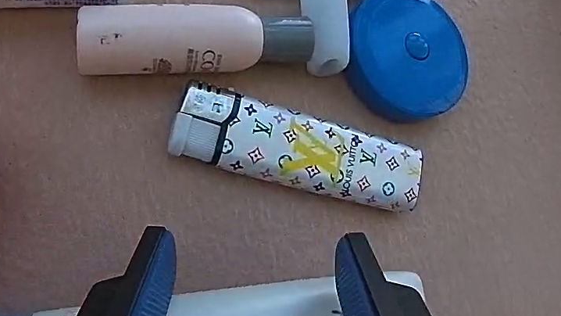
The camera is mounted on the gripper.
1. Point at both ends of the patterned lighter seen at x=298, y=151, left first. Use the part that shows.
x=175, y=116 and x=422, y=185
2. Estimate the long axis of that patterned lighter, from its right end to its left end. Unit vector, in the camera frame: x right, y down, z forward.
[-0.93, -0.26, -0.26]
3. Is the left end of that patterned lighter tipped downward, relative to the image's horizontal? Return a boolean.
False
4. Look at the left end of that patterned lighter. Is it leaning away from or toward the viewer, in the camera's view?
Toward
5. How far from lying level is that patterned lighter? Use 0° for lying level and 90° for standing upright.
0 degrees
